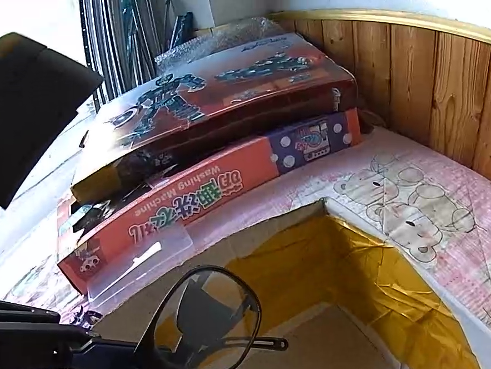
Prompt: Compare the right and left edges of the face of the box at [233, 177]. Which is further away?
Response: right

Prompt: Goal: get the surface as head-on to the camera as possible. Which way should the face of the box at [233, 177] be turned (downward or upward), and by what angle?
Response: turn it 11 deg up

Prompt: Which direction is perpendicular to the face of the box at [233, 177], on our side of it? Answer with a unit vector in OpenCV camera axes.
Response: [0.40, 0.19, -0.89]

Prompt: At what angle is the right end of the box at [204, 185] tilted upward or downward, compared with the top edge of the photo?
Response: 27 deg up

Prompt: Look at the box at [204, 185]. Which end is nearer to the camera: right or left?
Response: left

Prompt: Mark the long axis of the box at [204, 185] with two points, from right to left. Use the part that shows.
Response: [361, 126] and [63, 275]

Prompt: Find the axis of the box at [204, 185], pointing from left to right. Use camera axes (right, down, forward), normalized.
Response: [0.87, -0.40, 0.30]

